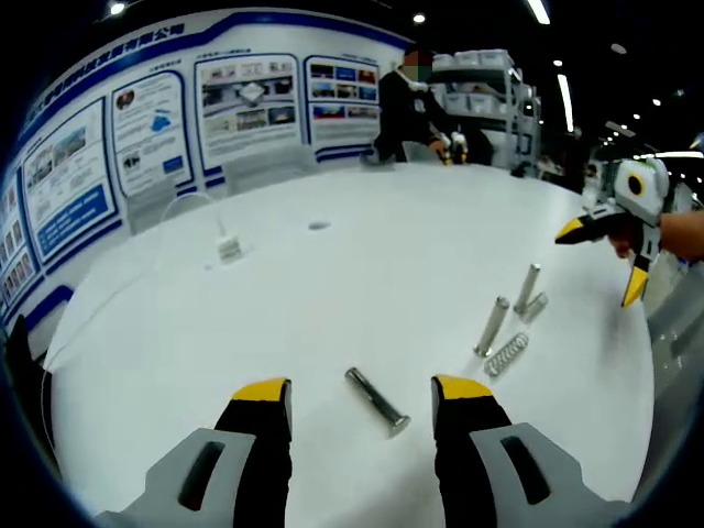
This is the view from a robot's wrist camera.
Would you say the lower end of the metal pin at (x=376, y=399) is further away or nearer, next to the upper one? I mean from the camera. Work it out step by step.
Ends: lower (x=404, y=428); upper (x=349, y=369)
Axis, upper to lower (right, down, forward): x=0.53, y=0.33, z=-0.78
Result: nearer
